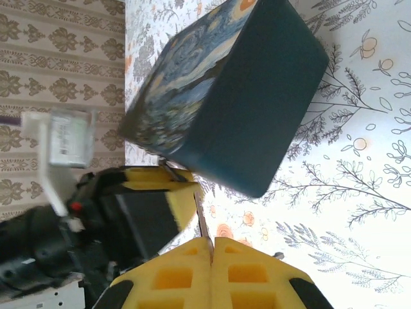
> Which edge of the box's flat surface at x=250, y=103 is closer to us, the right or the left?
Left.
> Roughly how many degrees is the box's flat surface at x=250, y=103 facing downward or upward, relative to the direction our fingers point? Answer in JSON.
{"direction": "up", "degrees": 10}
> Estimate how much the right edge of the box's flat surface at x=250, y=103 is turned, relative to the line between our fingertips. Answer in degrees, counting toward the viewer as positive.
-35
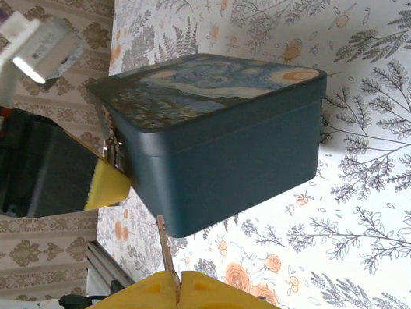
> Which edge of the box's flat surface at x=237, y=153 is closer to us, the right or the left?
Left.
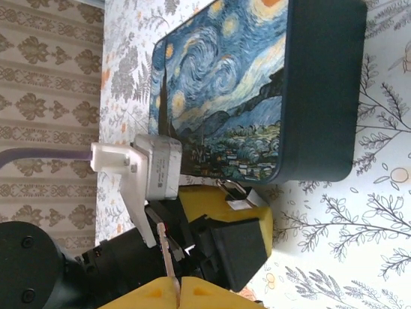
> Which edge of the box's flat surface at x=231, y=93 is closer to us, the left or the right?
Right.
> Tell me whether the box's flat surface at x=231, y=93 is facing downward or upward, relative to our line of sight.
Up.
